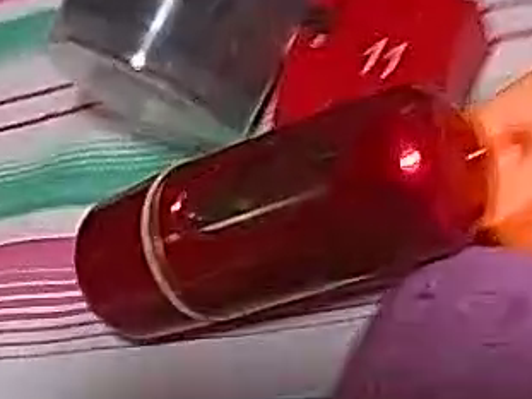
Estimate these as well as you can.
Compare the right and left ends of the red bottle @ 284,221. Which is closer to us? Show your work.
Ends: left 81,288; right 487,155
Axis, right to left (right, down, forward): x=-0.83, y=0.28, z=0.47
Result: the right end
